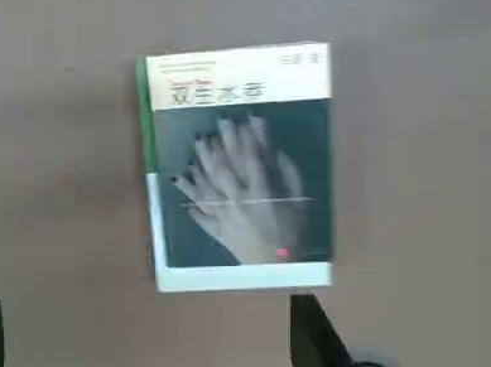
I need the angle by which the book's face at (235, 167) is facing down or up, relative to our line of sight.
Down by 16 degrees.

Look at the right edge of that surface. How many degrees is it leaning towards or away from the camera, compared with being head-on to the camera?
Away from the camera by 1 degree.

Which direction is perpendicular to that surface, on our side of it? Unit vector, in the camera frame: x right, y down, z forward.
[0.04, 0.31, -0.95]

